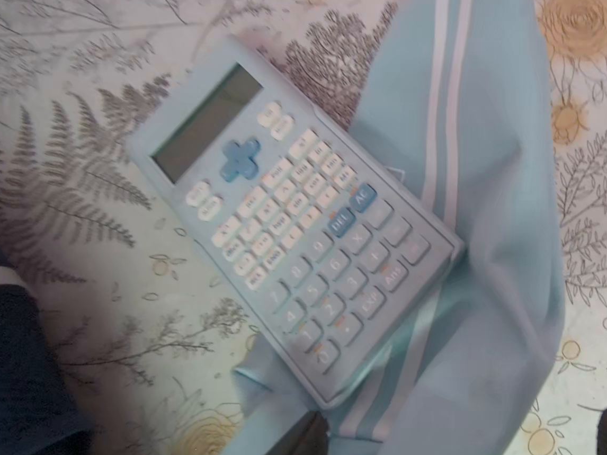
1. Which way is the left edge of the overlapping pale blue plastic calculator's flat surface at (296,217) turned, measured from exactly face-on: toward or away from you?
away
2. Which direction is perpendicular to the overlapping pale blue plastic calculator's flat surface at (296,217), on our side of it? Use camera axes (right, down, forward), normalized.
x=-0.53, y=-0.22, z=-0.82
